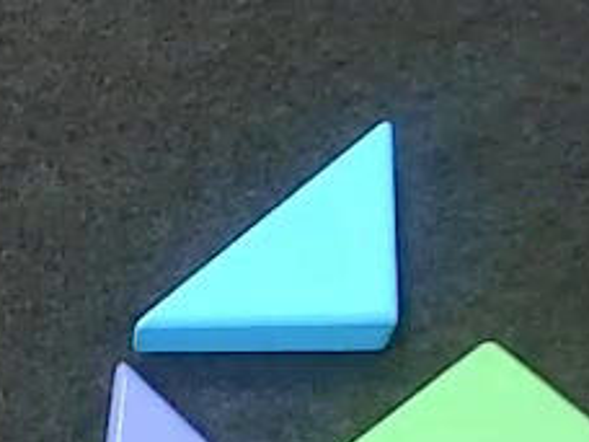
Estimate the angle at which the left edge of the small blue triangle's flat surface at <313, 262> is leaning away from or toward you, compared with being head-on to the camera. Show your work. Normal (right, down, forward): x=0.11, y=-0.60, z=-0.80
Result: 9° toward
